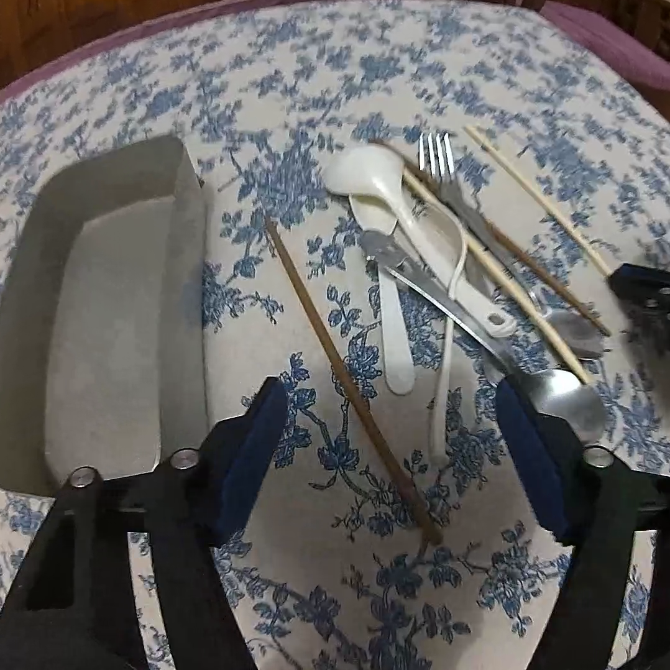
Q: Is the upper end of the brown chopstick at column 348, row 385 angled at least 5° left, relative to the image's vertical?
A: Yes
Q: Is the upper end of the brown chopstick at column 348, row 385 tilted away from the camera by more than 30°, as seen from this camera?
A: No
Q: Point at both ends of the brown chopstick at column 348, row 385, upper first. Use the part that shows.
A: column 268, row 218 and column 440, row 543
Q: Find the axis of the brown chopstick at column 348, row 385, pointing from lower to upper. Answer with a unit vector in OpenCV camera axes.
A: (-0.42, -0.81, 0.40)
